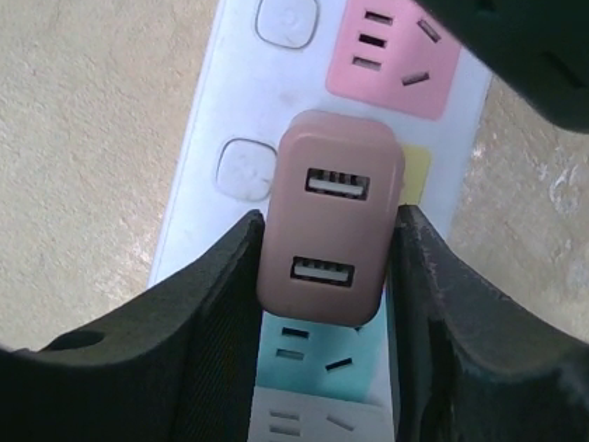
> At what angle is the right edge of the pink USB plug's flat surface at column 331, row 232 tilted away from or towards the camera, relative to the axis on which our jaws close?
2° away
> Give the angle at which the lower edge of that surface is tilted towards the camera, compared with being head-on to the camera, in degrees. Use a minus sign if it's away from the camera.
-17
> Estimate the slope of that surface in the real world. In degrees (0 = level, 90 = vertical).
6°
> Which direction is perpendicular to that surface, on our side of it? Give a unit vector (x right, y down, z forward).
[-0.06, 0.28, -0.96]
